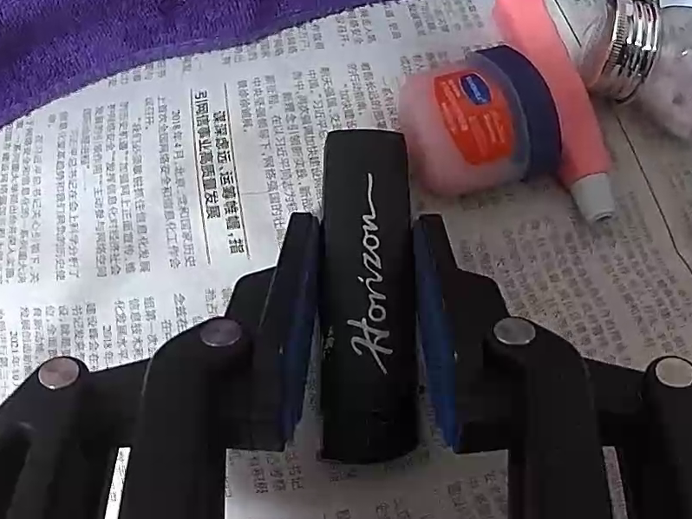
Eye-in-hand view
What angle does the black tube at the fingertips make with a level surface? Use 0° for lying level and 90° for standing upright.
2 degrees.
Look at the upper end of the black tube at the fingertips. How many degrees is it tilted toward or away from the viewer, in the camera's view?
15 degrees away from the viewer.
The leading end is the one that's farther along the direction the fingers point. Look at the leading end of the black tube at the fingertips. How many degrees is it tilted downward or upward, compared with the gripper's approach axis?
40 degrees upward.
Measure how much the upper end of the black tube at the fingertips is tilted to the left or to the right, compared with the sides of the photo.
1 degree to the left.
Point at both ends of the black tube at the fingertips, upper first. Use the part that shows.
(365, 129) and (371, 464)
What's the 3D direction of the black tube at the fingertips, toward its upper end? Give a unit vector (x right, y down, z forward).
[0.00, -0.95, 0.30]
